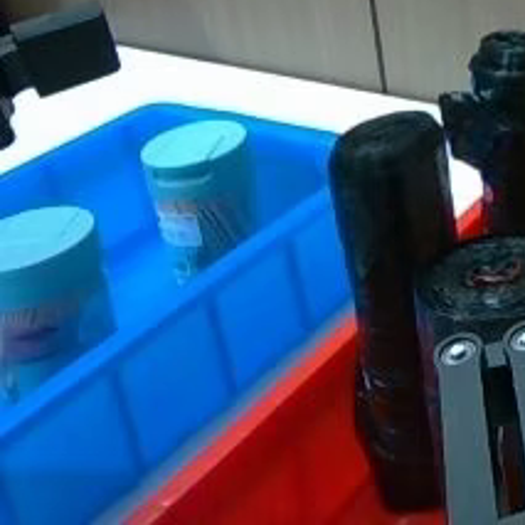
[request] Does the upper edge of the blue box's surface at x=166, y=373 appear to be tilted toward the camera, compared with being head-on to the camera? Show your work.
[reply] Normal (right, down, forward): (0.74, 0.29, -0.61)
Result: Yes.
